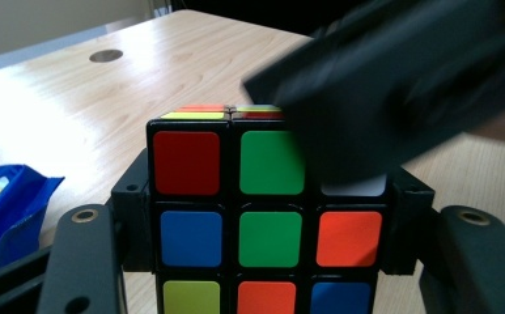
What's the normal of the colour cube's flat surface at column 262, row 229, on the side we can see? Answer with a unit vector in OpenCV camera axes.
(0.05, 0.22, -0.98)
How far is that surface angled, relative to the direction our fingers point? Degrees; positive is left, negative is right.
2
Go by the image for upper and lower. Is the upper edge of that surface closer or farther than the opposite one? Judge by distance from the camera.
Closer.
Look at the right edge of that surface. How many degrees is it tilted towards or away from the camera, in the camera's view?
5 deg away.
